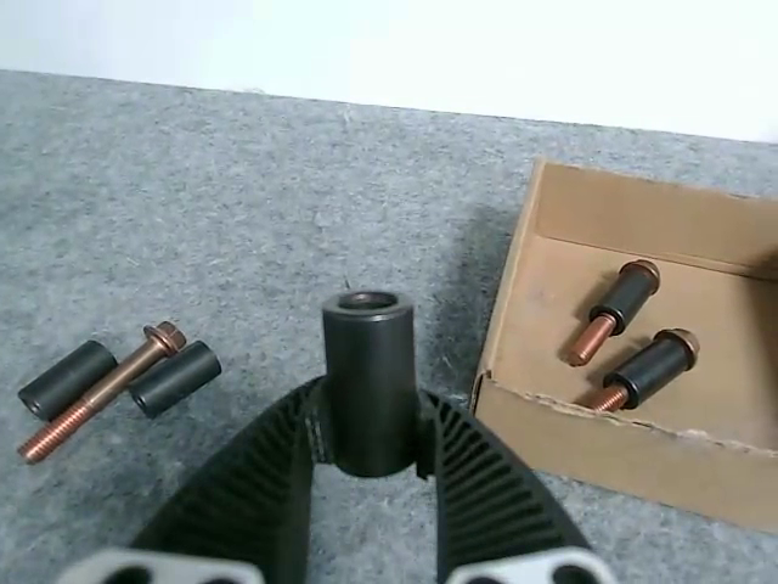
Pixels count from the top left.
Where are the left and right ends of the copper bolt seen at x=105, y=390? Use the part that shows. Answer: x=24, y=460 and x=177, y=328
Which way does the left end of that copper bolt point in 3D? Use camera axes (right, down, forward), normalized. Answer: [-0.56, 0.63, -0.54]
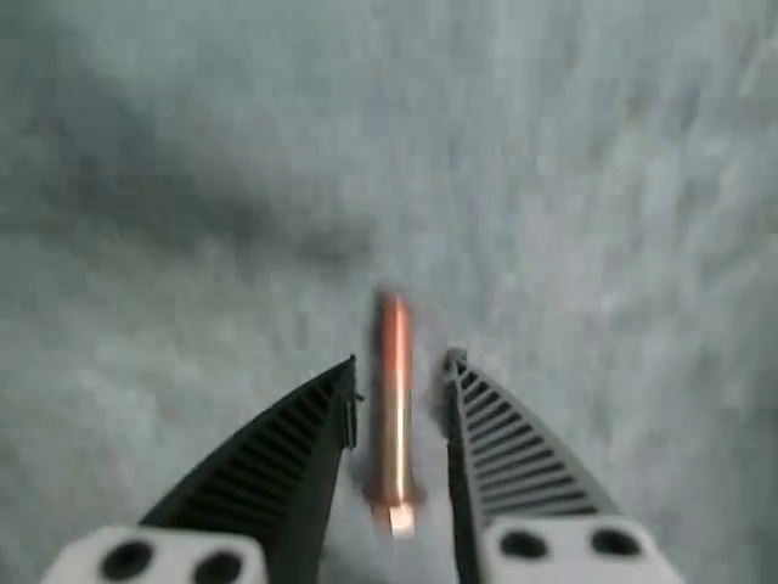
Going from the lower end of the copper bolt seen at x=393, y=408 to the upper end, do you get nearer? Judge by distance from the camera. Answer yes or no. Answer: Yes
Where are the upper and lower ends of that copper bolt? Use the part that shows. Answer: x=395, y=293 and x=390, y=535
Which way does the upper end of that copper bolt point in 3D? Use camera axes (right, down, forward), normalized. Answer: [0.02, -0.98, -0.19]
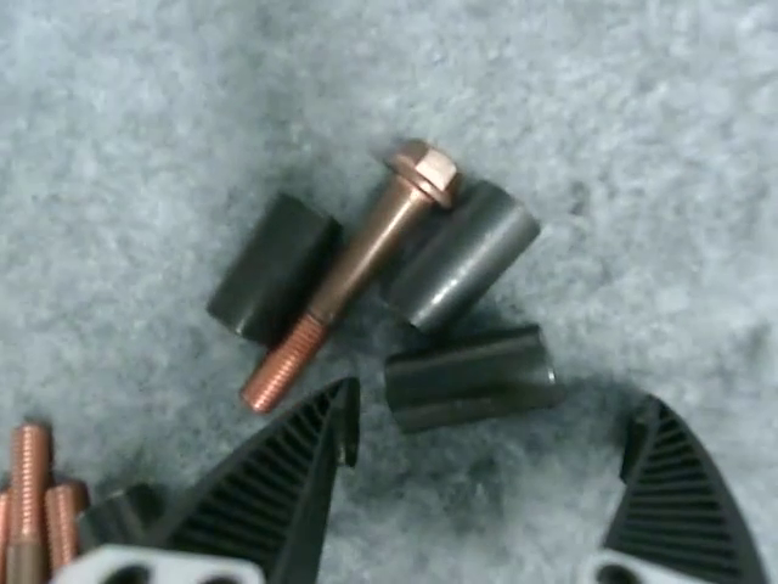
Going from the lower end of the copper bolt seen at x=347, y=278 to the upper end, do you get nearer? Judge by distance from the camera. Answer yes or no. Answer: Yes
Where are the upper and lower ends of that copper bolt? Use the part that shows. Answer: x=442, y=152 and x=250, y=407
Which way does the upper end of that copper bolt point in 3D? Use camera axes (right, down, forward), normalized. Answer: [0.60, -0.78, -0.16]
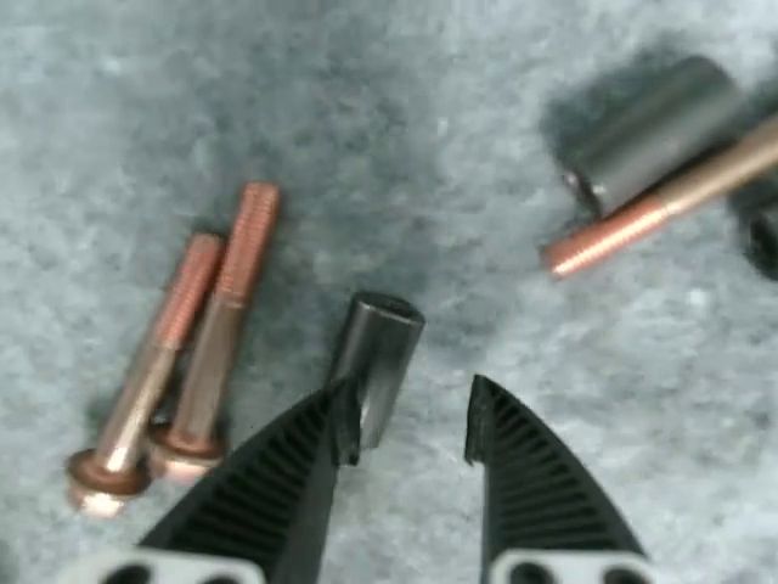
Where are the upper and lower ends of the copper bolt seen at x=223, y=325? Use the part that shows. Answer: x=266, y=182 and x=175, y=479
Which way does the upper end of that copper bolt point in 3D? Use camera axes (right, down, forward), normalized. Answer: [0.31, -0.95, -0.07]
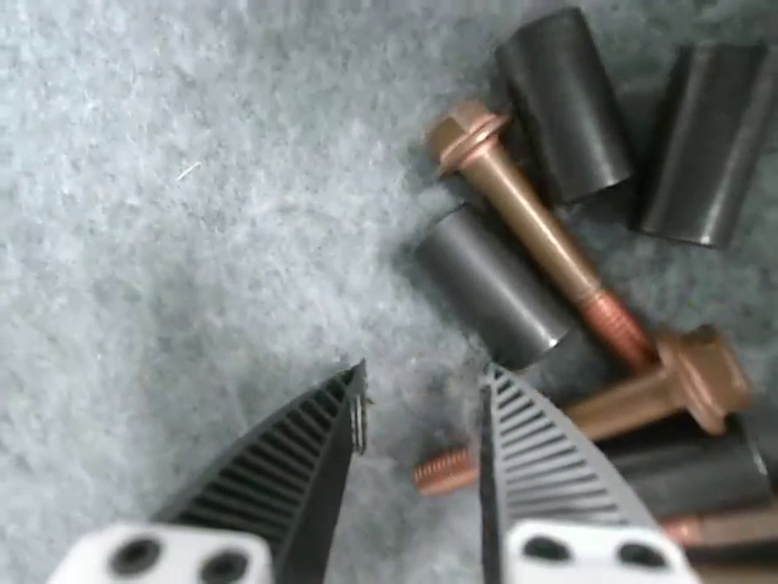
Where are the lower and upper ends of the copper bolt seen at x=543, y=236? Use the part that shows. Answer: x=646, y=367 and x=447, y=113
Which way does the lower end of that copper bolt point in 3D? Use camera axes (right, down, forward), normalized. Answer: [0.63, 0.78, 0.04]
